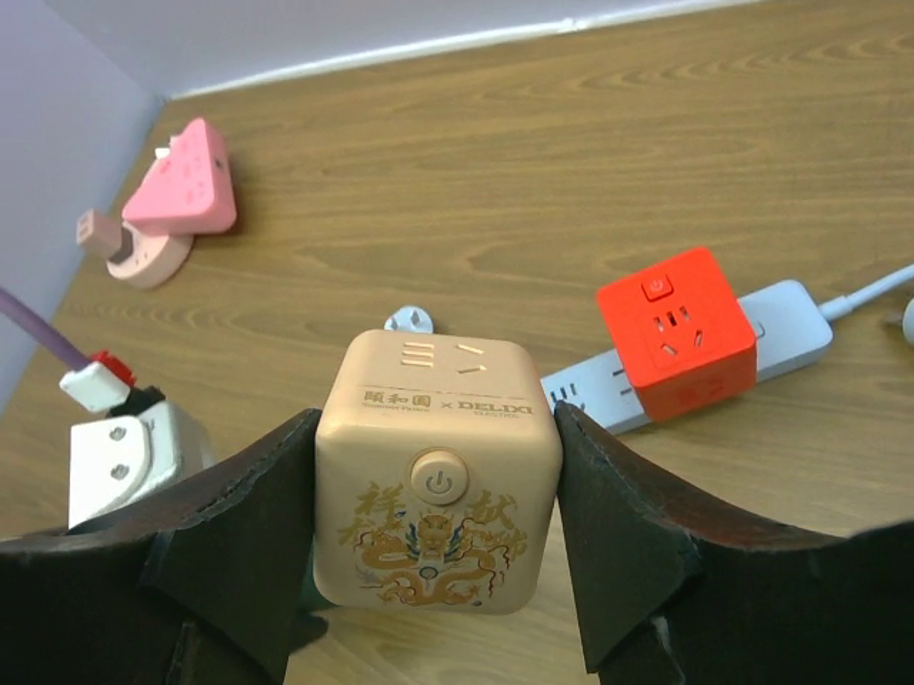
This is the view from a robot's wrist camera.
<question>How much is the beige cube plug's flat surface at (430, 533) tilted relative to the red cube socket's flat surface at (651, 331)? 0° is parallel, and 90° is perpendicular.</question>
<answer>53°</answer>
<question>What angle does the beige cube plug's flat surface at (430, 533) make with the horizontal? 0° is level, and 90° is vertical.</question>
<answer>53°</answer>
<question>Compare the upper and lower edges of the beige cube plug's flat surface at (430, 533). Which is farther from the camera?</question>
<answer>lower</answer>
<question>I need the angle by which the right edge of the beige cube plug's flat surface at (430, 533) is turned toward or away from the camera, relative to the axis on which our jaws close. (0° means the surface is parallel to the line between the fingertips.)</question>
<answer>away by 2°</answer>
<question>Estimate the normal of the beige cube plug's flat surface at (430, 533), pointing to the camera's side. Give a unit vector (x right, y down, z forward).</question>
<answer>x=0.03, y=0.38, z=-0.92</answer>
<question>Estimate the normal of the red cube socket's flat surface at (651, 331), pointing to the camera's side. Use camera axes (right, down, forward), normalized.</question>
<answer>x=-0.43, y=-0.38, z=-0.82</answer>
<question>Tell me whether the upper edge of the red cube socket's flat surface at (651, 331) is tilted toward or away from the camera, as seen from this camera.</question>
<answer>away</answer>
